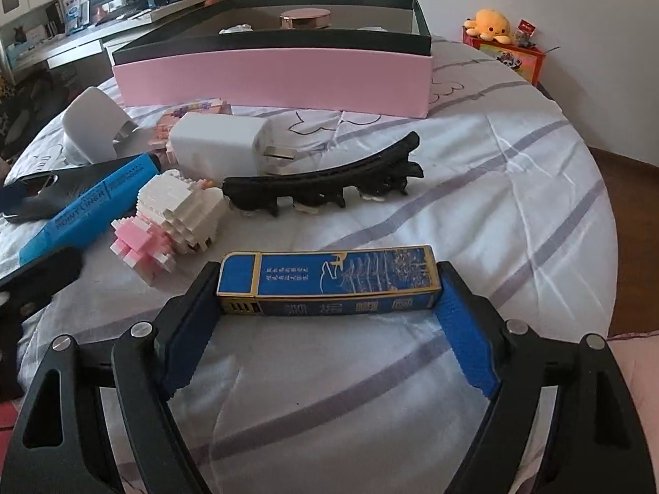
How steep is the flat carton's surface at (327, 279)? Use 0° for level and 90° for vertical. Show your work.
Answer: Normal (right, down, forward): x=-0.02, y=-0.62, z=-0.79
Up: x=-0.02, y=-0.59, z=-0.80
Result: 2 degrees
